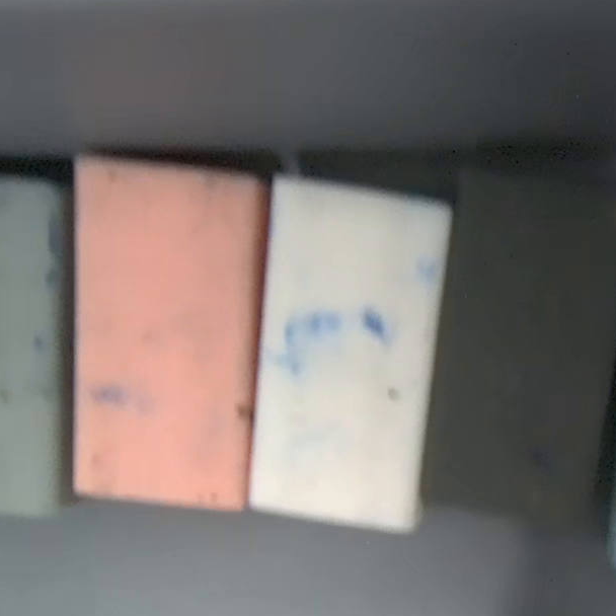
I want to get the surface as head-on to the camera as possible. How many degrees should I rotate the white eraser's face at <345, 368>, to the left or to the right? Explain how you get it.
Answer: Normal (right, down, forward): [-0.35, 0.03, -0.94]
Result: turn it to the right by 18 deg
